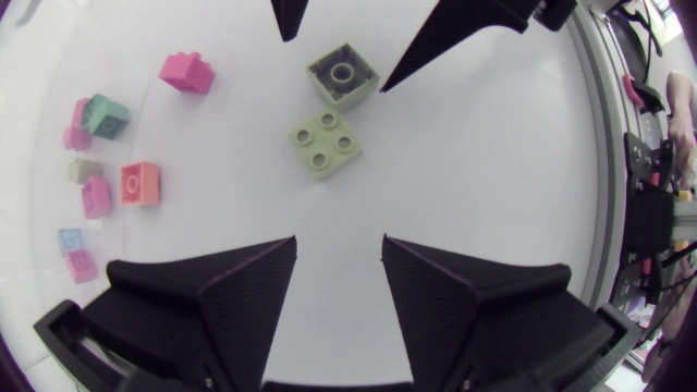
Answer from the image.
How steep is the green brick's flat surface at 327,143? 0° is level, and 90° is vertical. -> 0 deg
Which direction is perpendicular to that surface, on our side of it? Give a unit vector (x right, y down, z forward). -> x=-0.02, y=-0.01, z=-1.00
